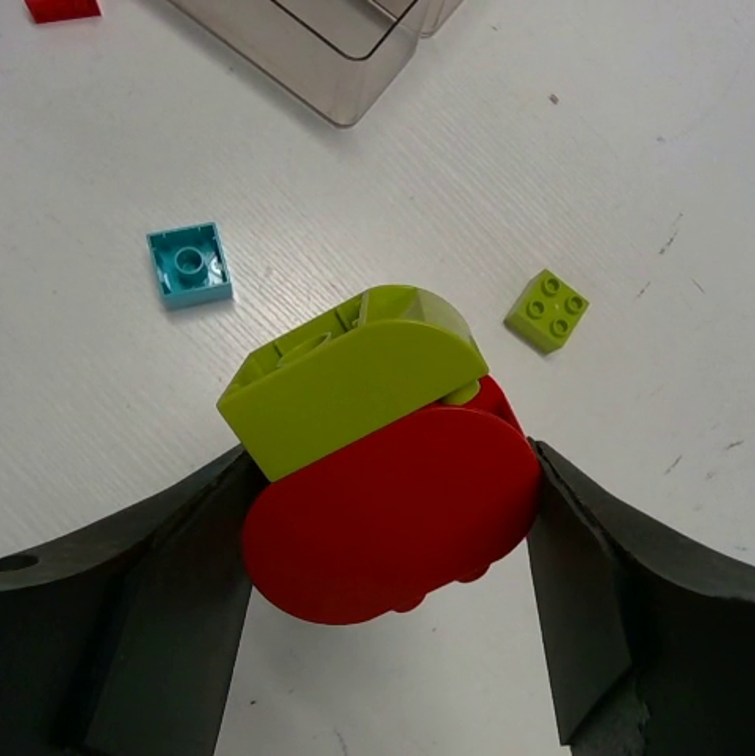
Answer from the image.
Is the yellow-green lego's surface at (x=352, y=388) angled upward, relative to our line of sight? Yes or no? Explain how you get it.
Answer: Normal (right, down, forward): x=0.01, y=0.34, z=-0.94
Result: No.
